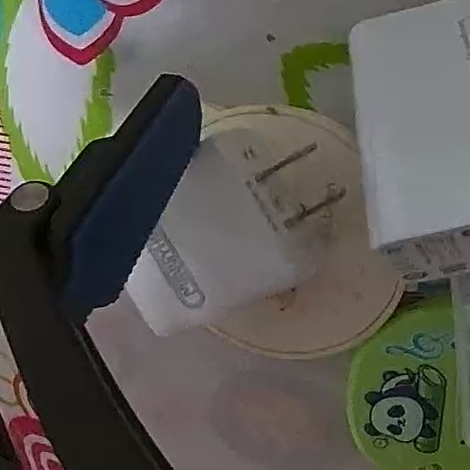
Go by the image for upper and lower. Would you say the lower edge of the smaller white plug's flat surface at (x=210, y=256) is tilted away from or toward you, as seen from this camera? Away from me
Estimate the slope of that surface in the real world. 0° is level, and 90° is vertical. 3 degrees
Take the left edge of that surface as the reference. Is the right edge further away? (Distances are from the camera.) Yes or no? No
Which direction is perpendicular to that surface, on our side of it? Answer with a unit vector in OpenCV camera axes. x=-0.39, y=0.22, z=-0.90
